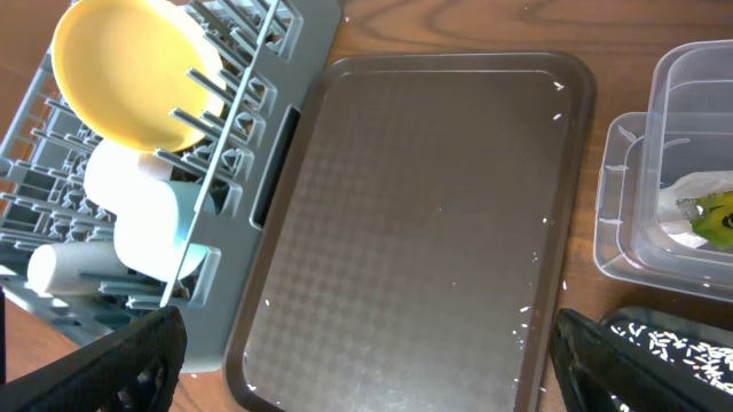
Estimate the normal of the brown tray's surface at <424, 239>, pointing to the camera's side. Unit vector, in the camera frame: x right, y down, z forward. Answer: (-0.41, -0.27, -0.87)
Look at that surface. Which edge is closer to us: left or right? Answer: right
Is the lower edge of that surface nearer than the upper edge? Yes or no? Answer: yes
